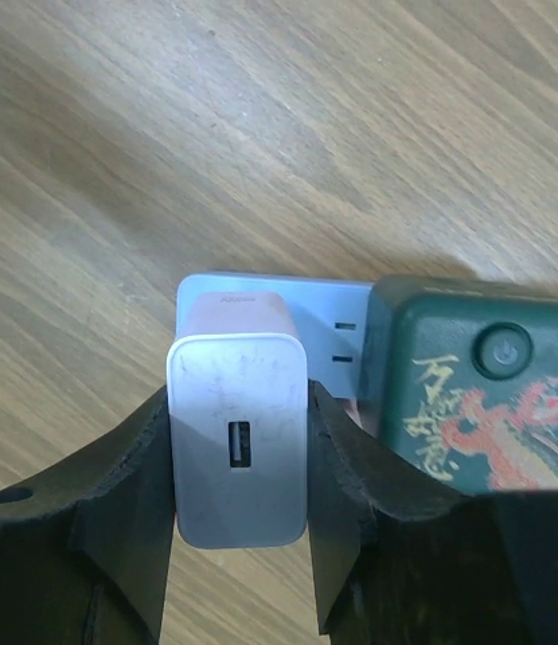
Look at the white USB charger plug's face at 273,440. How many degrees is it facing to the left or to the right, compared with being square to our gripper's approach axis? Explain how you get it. Normal (right, down, forward): [0.08, 0.16, -0.98]
Fingers: [-0.03, -0.76, 0.65]
Result: 4° to the right
